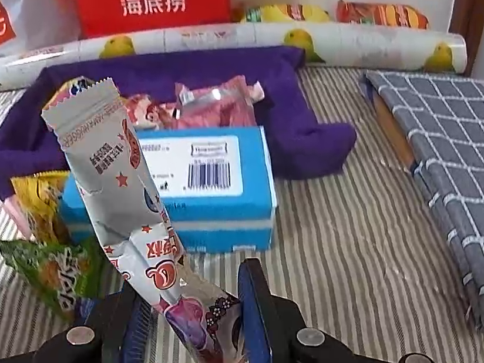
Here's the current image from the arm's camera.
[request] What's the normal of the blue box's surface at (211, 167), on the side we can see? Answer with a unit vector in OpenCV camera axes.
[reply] [0.03, -0.69, -0.72]
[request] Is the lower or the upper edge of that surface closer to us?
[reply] the lower edge
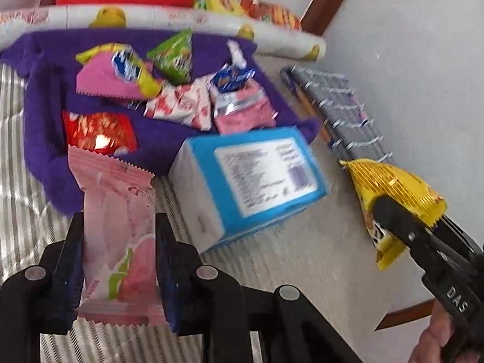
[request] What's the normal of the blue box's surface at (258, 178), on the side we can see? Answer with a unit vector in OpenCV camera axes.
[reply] [0.52, -0.46, -0.72]
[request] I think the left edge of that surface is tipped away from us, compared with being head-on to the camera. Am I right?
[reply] no
